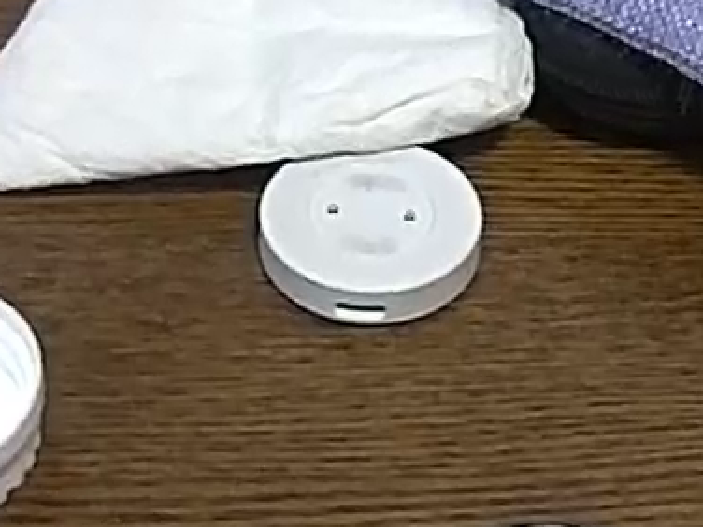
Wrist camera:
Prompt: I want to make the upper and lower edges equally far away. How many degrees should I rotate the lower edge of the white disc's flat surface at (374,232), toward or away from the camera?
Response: Turn it 44 deg away from the camera

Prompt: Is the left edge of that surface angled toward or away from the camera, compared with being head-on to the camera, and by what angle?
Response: 3 deg toward the camera

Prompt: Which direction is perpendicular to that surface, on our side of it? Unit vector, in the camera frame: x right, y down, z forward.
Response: (0.02, -0.68, -0.73)

